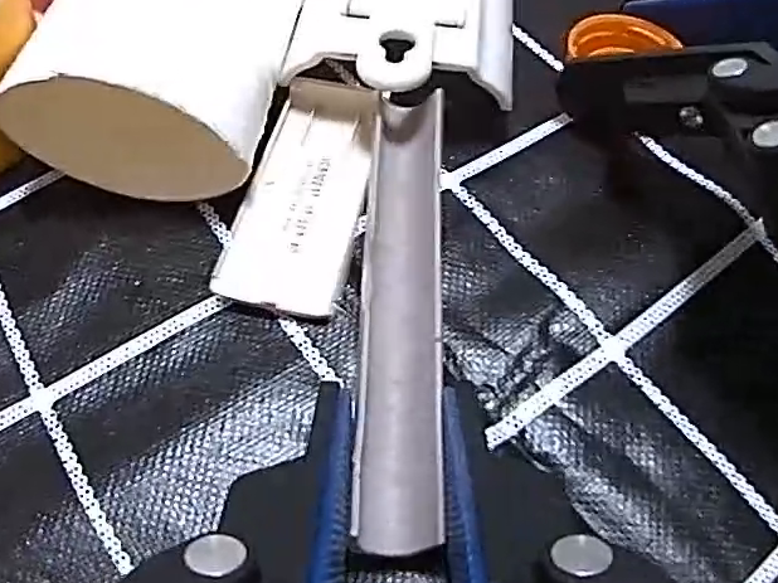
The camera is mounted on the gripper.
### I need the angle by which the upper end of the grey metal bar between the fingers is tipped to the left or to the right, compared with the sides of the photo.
2° right.

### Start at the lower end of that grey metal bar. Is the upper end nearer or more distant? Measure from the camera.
More distant.

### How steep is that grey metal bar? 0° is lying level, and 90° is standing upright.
1°.

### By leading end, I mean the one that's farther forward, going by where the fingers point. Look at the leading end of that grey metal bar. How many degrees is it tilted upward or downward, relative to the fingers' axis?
37° up.

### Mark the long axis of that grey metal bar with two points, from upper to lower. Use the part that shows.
x=409, y=95 and x=394, y=558

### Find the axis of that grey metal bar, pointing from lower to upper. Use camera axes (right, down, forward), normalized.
x=0.04, y=-0.85, z=0.52

